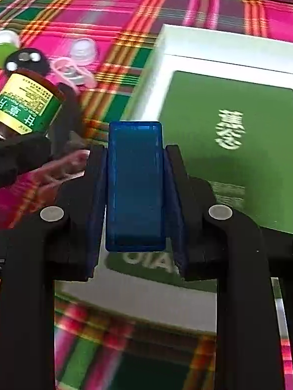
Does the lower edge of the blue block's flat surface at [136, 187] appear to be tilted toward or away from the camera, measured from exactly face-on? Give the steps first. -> Normal (right, down, forward): [0.06, -0.39, -0.92]
Result: toward the camera
